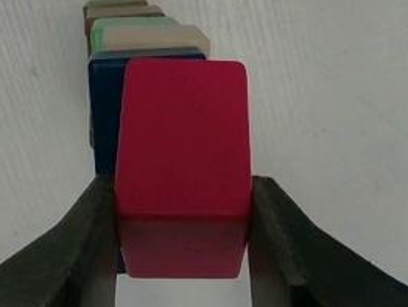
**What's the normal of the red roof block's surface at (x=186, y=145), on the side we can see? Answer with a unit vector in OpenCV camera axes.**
(0.07, -0.40, -0.91)

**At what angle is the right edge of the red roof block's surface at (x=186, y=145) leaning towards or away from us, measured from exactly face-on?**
Away by 3°

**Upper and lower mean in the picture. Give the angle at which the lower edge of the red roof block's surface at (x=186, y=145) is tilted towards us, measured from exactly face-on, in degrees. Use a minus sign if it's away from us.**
25

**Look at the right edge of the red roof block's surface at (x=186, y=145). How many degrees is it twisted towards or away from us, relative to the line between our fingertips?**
Away by 4°

